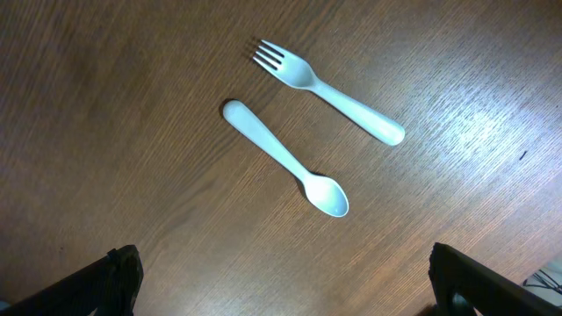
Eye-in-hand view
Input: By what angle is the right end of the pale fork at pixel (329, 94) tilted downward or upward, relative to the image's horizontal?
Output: 33 degrees down
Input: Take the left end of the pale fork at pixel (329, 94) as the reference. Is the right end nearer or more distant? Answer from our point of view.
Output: More distant
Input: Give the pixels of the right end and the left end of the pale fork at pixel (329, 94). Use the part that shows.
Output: (401, 140) and (257, 48)
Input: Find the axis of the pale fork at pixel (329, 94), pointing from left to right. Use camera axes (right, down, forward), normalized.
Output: x=0.85, y=0.48, z=0.20
